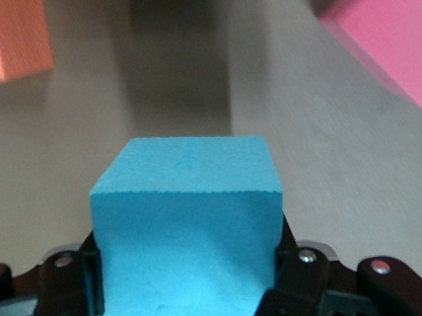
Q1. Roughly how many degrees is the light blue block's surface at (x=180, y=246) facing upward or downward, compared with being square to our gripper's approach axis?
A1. 1° down

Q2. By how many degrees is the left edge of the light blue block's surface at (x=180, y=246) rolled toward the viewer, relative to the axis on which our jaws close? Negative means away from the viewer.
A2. -1

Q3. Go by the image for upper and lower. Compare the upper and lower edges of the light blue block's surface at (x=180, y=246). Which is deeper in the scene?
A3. Lower

